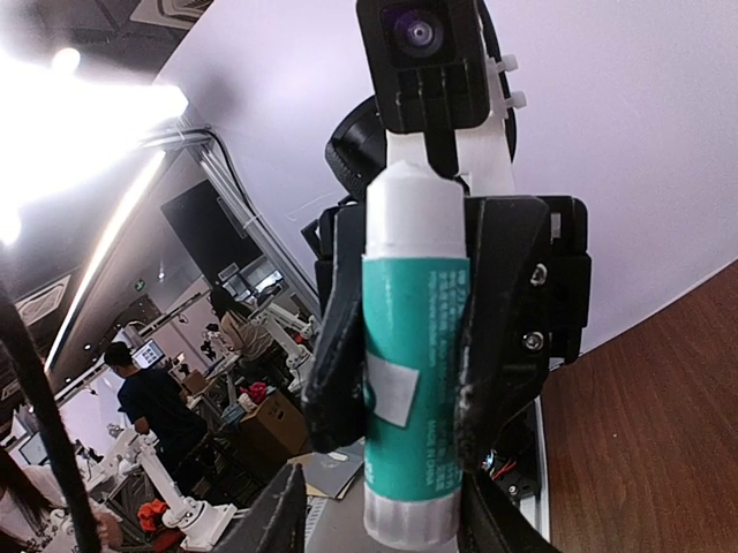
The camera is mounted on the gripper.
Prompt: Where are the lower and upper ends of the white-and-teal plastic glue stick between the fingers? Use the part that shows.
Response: column 406, row 549 and column 415, row 161

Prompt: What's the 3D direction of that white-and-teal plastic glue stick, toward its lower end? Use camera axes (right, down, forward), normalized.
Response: [-0.01, 1.00, -0.02]

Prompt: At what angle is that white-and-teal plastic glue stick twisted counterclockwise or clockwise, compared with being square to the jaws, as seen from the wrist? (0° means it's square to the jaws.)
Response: 2° clockwise.

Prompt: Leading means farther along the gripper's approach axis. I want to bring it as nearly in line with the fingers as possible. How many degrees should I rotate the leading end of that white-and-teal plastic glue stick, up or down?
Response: Turn it 65° down.

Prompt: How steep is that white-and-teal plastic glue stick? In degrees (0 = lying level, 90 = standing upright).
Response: 50°.

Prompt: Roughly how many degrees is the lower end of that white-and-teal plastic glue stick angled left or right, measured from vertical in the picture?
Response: 1° left.

